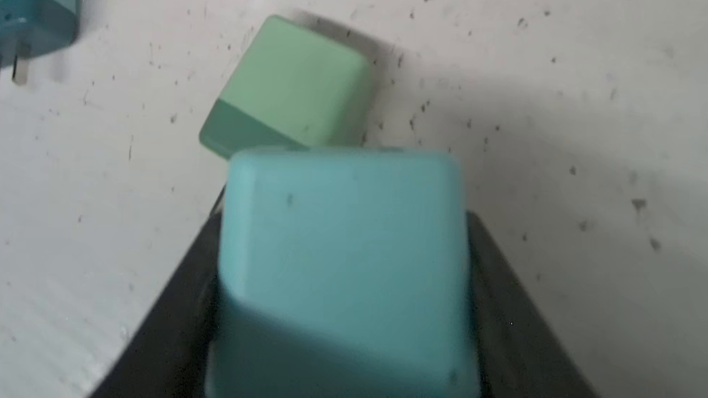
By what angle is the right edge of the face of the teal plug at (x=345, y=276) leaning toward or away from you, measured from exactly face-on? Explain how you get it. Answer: Normal (right, down, forward): (0.00, 0.04, -1.00)
Result: 1° toward.
